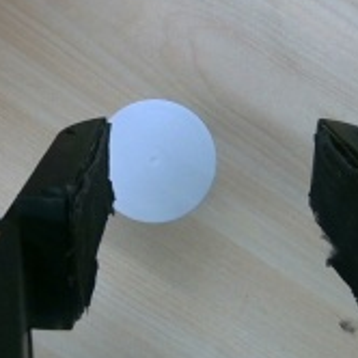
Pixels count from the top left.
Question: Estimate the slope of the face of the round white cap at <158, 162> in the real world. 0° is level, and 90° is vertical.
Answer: 4°

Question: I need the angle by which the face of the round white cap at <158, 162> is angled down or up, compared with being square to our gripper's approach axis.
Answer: 25° up

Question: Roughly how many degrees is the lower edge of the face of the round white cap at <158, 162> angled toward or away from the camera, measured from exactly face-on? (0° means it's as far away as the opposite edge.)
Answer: 2° toward the camera

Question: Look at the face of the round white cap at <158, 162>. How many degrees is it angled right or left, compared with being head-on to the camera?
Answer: 2° left

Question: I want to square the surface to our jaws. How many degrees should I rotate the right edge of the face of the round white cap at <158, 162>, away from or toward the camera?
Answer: turn it 1° away from the camera

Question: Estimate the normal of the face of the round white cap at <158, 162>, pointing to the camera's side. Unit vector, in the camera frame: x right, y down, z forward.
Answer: [0.01, 0.00, -1.00]

